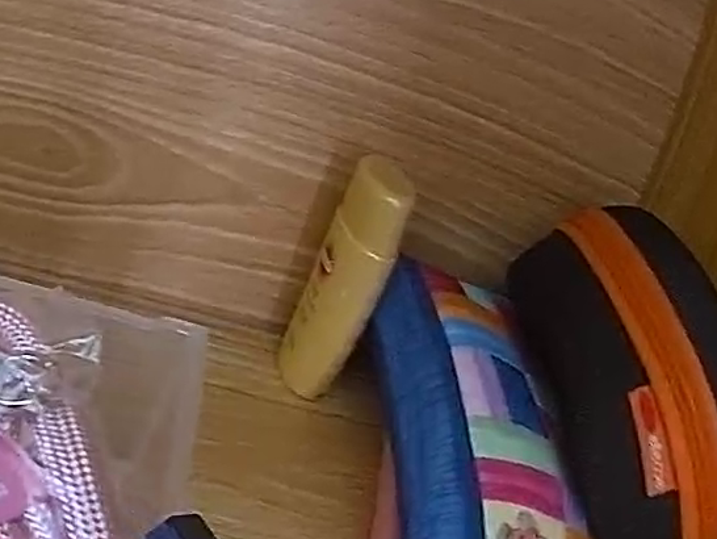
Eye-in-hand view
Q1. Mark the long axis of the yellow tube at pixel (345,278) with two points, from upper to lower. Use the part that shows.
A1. (389,159) and (295,394)

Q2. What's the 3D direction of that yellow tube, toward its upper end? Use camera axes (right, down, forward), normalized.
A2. x=0.36, y=-0.83, z=-0.42

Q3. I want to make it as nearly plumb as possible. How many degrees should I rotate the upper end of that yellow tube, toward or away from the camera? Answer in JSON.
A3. {"turn": "toward", "degrees": 1}

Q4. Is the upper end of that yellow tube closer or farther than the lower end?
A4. Closer

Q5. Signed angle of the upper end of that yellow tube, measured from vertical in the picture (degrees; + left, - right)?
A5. -22

